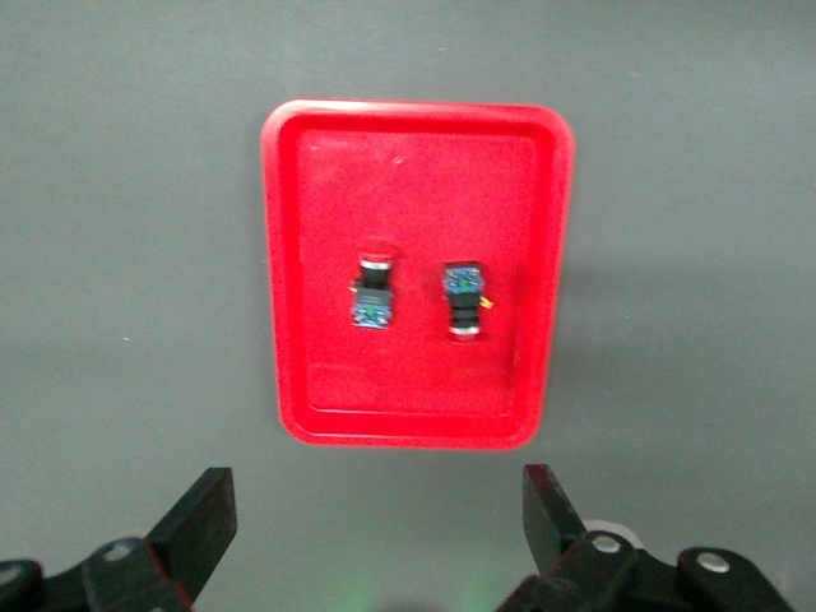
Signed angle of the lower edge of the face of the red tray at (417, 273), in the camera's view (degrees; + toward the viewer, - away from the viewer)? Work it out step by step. Normal (right, down, forward): [-0.01, 0.31, -0.95]
Result: -14
